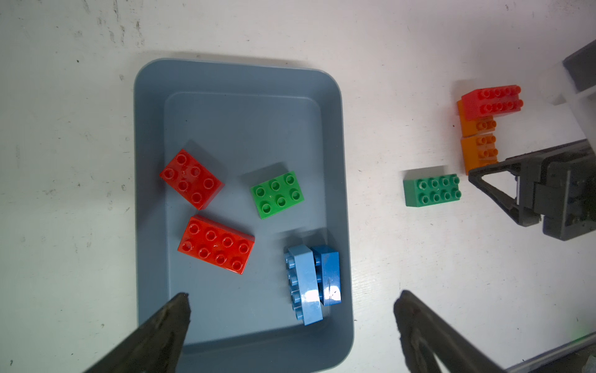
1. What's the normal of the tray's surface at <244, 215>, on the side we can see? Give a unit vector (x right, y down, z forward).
x=0.22, y=-0.04, z=-0.97
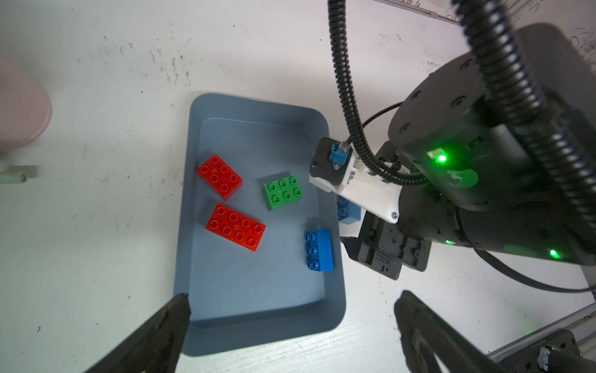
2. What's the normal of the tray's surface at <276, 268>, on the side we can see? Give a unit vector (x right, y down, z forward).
x=0.32, y=-0.27, z=-0.91
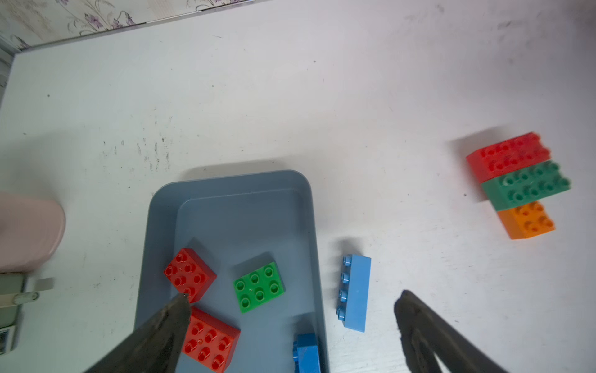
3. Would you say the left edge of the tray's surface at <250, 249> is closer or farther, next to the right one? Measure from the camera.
farther
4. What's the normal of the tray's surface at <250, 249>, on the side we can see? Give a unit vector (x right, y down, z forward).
x=-0.08, y=-0.28, z=-0.96
